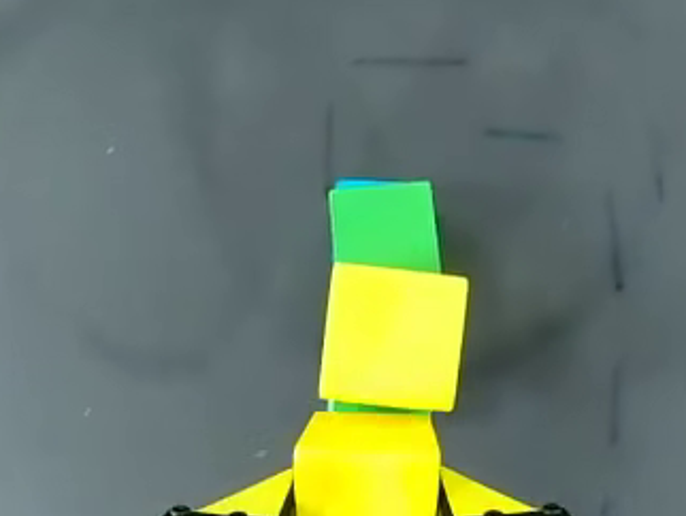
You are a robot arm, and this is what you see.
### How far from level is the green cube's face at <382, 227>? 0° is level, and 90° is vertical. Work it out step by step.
Normal (right, down, forward): [-0.06, -0.10, -0.99]
Up: [-0.08, -0.12, -0.99]
Result: 1°

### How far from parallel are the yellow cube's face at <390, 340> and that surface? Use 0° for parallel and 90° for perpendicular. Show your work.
Normal (right, down, forward): [-0.07, -0.11, -0.99]
Other normal: [-0.06, -0.10, -0.99]
Result: 1°

